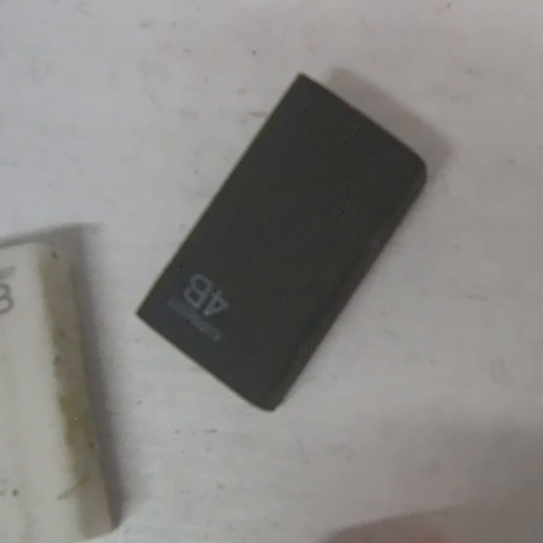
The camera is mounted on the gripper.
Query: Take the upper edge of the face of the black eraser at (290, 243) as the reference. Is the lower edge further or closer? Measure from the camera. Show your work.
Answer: Normal (right, down, forward): (-0.18, -0.20, -0.96)
Result: closer
